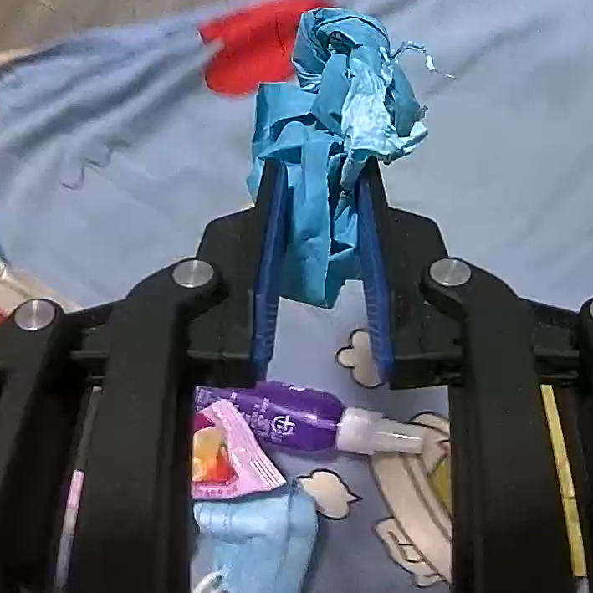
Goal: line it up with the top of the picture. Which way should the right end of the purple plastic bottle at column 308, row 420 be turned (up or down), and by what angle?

Turn it 14° up

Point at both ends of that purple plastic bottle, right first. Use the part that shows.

column 422, row 443 and column 196, row 385

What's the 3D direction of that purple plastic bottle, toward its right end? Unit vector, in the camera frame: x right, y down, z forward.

[0.95, 0.24, -0.19]

